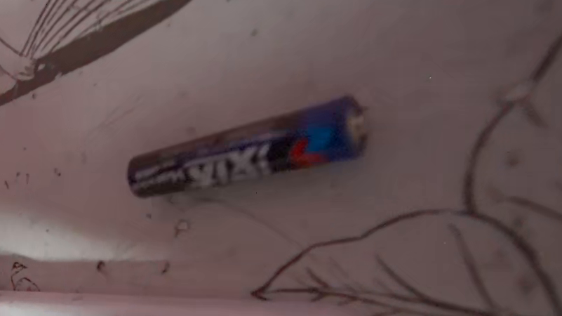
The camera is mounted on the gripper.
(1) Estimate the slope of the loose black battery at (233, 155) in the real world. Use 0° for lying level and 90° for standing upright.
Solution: 2 deg
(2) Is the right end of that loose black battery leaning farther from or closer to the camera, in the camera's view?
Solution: Closer to the camera
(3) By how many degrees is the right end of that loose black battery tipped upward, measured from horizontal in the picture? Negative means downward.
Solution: 13
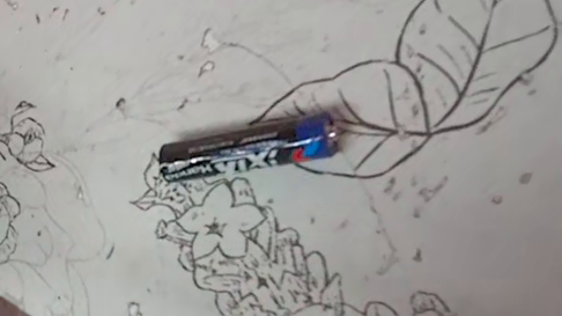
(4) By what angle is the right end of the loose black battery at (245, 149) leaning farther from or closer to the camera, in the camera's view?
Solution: Closer to the camera by 22 deg
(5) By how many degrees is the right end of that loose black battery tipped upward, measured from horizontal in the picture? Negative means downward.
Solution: 10
